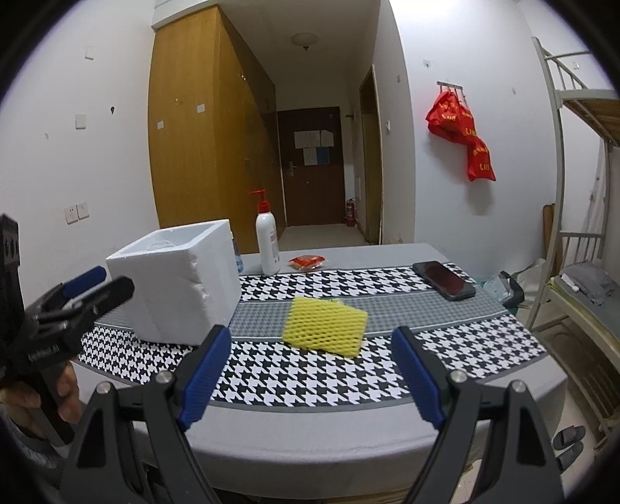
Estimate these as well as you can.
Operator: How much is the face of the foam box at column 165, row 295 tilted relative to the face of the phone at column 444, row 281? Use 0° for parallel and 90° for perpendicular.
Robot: 89°
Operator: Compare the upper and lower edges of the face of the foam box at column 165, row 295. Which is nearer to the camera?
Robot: upper
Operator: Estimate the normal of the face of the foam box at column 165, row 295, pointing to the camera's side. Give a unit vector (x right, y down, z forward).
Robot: x=0.04, y=0.33, z=-0.94
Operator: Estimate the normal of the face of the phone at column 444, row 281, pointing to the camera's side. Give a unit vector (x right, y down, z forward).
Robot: x=-0.09, y=-0.93, z=-0.35
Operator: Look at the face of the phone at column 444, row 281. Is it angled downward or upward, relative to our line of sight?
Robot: up
